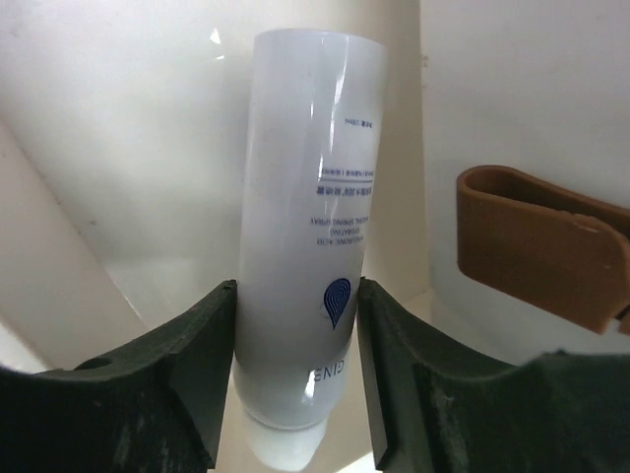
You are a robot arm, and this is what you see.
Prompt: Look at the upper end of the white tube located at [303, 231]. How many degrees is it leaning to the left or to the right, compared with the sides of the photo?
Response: 5 degrees right

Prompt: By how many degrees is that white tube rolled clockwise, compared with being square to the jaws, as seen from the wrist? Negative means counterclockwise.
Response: 8

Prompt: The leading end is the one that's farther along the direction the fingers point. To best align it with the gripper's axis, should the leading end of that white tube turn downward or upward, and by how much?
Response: Turn it 59 degrees down

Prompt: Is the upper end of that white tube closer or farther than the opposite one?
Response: Closer

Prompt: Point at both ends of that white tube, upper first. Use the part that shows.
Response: [322, 31] and [286, 428]

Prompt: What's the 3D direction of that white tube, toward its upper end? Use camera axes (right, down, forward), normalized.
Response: x=0.09, y=-0.94, z=-0.32

